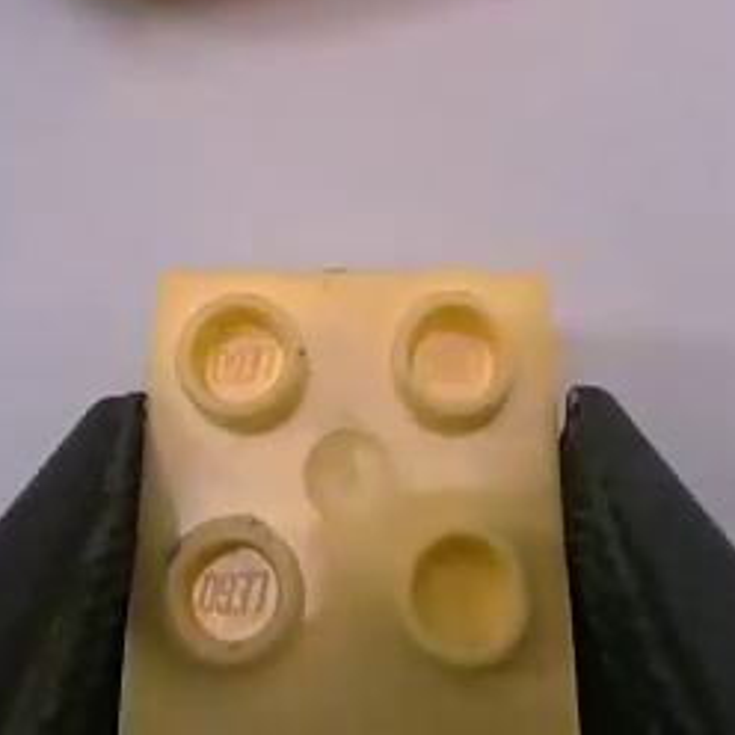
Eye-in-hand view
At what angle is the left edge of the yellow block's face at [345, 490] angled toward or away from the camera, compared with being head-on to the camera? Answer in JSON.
{"direction": "away", "degrees": 3}
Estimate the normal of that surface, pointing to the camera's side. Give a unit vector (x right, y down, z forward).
[-0.03, -0.15, -0.99]
